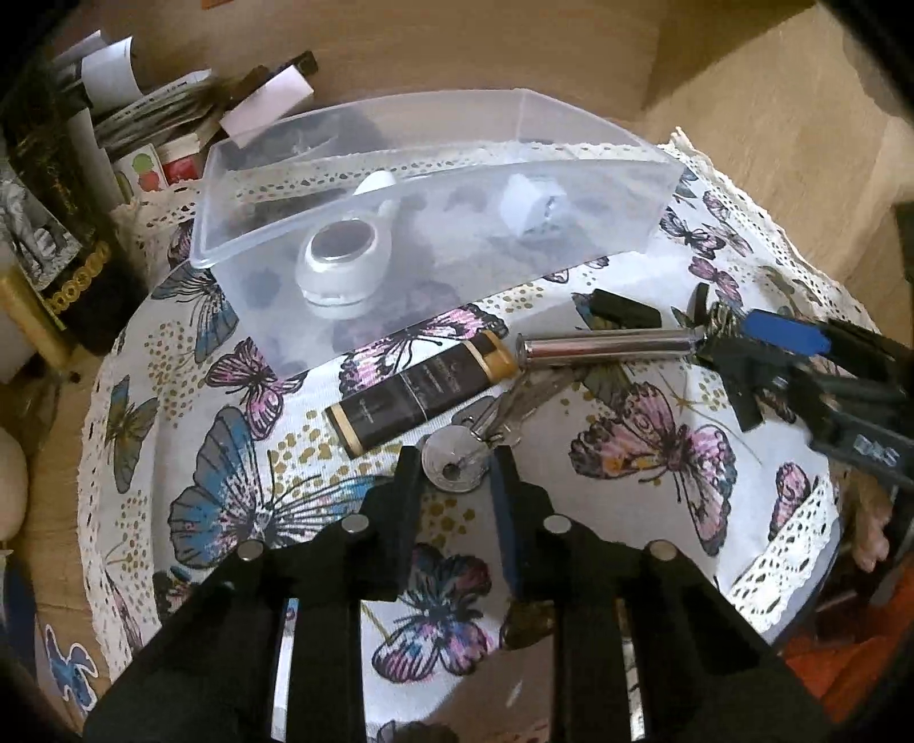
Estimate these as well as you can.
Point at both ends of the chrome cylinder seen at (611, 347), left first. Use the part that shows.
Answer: (516, 354) and (705, 340)
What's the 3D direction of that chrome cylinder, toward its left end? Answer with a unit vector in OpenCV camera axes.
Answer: [-0.99, 0.09, -0.13]
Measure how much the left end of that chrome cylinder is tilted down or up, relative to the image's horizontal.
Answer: down by 4°
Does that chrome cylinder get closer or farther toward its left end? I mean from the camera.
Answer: closer
